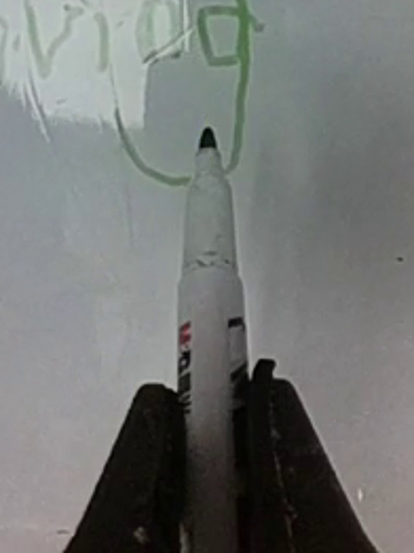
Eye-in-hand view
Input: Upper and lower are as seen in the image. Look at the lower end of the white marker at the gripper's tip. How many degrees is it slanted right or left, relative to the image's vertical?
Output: 0°
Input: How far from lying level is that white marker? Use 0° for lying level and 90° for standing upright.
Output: 17°
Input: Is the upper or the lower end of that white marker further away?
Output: upper
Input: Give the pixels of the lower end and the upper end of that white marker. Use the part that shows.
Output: (211, 552) and (209, 127)
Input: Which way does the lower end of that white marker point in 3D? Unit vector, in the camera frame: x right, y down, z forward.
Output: x=0.00, y=0.70, z=-0.72
